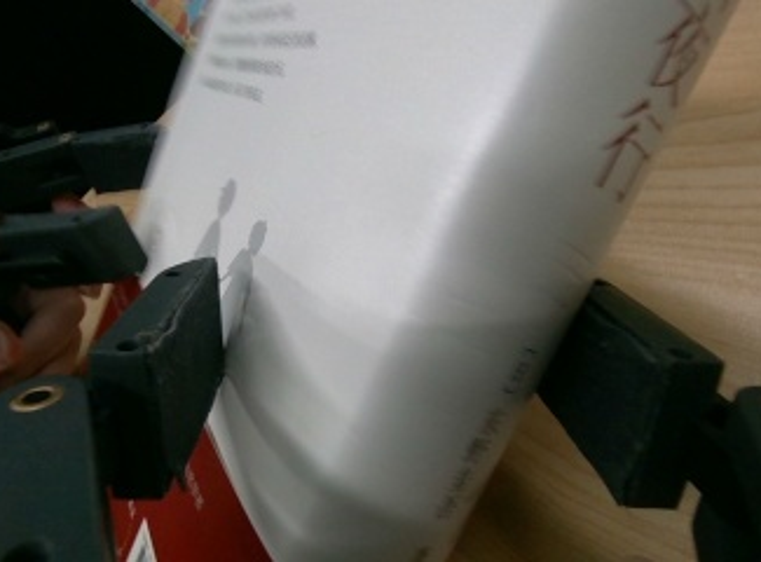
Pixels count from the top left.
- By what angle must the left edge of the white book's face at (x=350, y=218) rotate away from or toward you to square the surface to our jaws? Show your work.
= Normal (right, down, forward): [-0.71, -0.19, -0.68]
Line between the fingertips: [1.00, 0.01, 0.10]
Result: Turn it toward me by 51°
